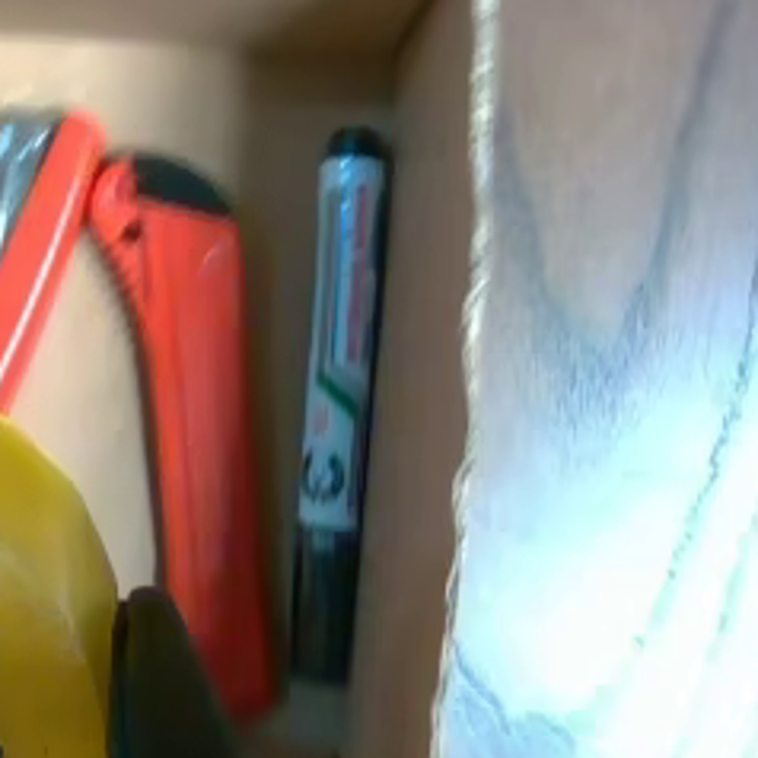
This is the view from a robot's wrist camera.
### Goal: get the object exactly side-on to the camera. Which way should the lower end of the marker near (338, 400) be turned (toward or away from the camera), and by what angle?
Turn it toward the camera by 3°

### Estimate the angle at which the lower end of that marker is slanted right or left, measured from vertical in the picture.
Left by 4°

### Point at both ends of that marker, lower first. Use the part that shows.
(318, 681) and (356, 128)

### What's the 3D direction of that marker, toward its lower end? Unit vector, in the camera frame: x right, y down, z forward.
x=-0.08, y=1.00, z=0.03

